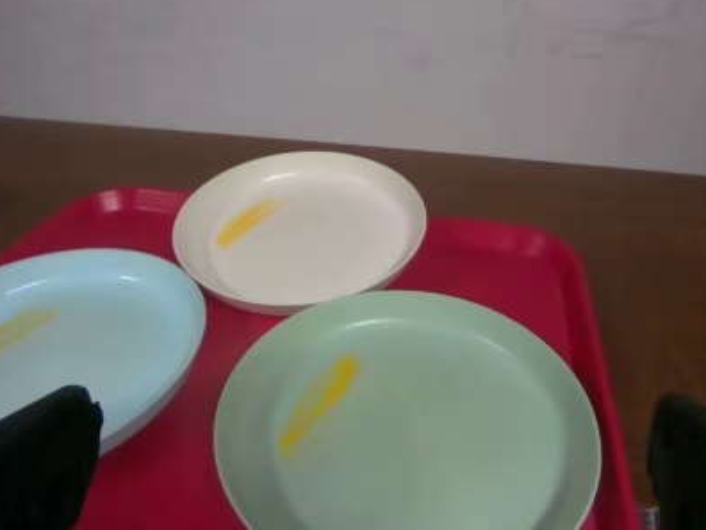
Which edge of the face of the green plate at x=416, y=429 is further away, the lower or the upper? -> the upper edge
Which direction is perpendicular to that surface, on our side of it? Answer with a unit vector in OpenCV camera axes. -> [-0.01, -0.80, -0.60]
